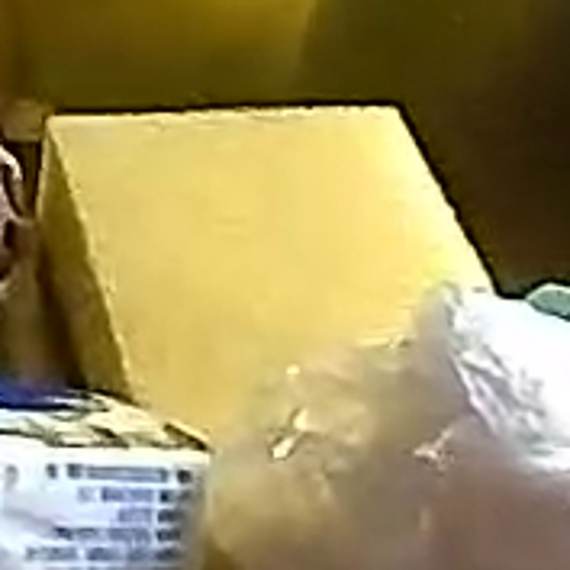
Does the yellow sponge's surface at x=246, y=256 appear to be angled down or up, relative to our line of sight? Up.
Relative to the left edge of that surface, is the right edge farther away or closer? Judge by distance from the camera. Farther away.
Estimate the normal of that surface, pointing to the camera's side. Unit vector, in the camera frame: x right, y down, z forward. [0.20, -0.74, -0.64]
